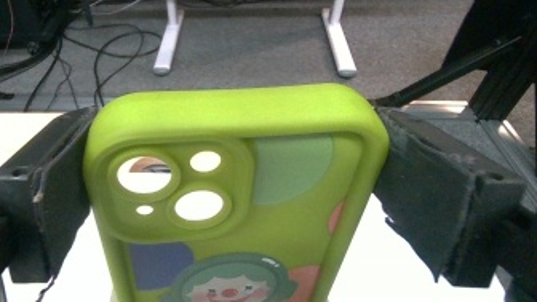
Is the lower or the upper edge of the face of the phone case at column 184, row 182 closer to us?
Upper.
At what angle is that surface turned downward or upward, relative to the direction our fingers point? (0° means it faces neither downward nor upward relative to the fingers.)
Down by 12°.
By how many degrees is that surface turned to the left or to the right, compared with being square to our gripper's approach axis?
Right by 5°.
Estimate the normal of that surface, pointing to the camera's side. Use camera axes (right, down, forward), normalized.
(0.25, 0.59, -0.77)
